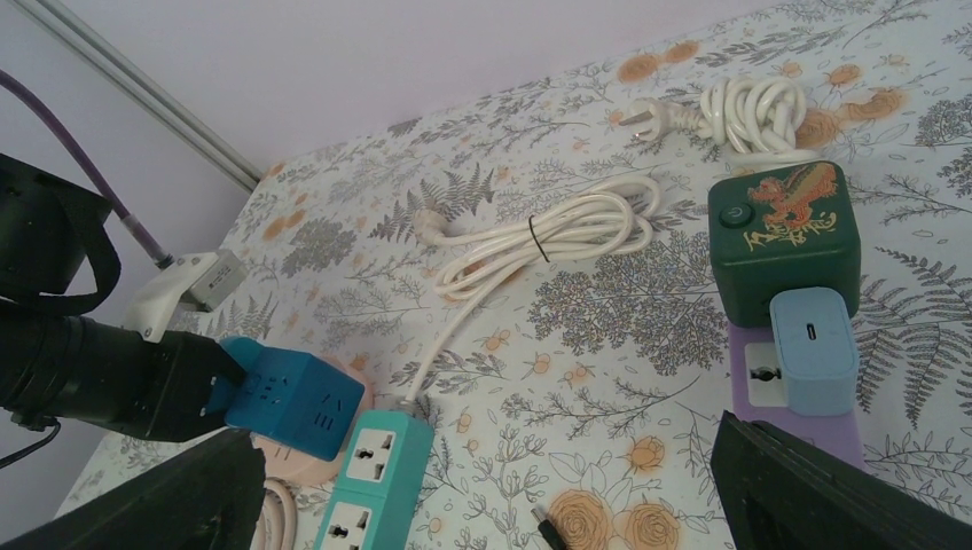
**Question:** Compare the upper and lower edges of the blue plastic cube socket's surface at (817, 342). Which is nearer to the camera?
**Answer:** lower

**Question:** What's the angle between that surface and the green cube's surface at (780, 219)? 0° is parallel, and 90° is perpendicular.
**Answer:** 3°

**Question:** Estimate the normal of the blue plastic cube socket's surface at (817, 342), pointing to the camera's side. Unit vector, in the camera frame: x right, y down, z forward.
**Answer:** x=-0.50, y=-0.51, z=-0.70

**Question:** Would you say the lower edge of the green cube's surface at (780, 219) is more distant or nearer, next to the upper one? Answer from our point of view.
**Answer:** nearer

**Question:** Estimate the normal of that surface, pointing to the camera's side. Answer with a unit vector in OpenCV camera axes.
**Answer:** x=-0.49, y=-0.56, z=-0.67

